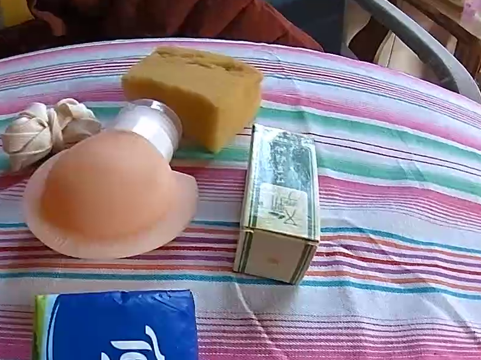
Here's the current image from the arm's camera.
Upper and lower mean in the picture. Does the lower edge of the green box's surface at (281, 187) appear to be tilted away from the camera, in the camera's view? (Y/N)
N

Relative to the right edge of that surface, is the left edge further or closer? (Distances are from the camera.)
Closer.

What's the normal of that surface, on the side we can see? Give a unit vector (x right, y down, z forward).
x=0.11, y=-0.73, z=-0.67

